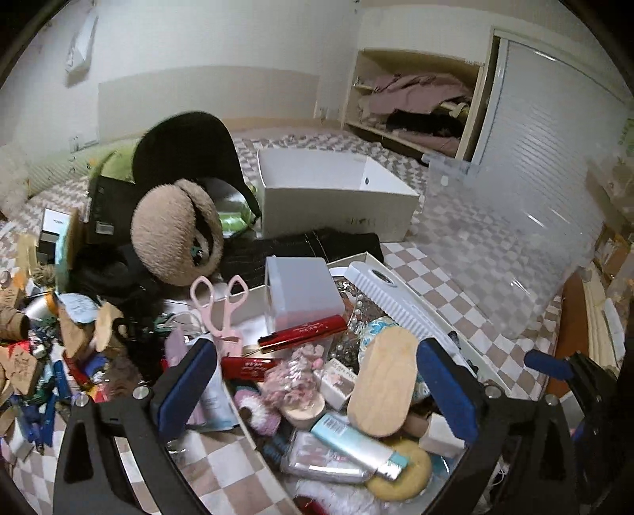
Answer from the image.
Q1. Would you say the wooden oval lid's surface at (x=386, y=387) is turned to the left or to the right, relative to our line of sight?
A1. Right

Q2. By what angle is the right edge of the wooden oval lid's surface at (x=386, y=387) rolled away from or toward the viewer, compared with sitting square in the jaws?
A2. Away by 5 degrees

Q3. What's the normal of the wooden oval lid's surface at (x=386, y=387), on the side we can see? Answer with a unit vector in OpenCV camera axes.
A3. (0.10, -0.56, -0.82)

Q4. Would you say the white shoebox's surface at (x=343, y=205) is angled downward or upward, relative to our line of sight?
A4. Down

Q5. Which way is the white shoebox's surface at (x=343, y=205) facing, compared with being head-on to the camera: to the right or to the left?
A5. Right

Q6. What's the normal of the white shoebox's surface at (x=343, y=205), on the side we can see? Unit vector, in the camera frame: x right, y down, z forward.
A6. (0.26, 0.61, -0.74)

